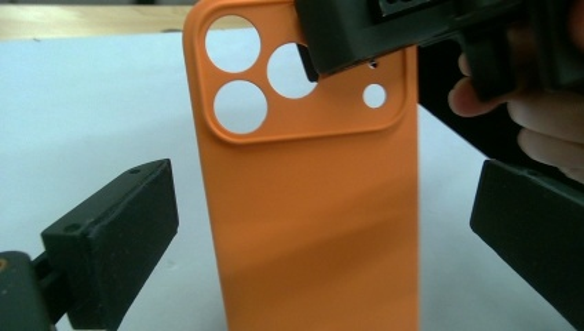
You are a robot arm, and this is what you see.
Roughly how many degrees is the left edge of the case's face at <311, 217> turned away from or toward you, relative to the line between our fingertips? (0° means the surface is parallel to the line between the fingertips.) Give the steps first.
Normal (right, down, forward): [0.12, 0.17, -0.98]
Line between the fingertips: [1.00, 0.00, 0.00]
Result: 7 degrees toward me
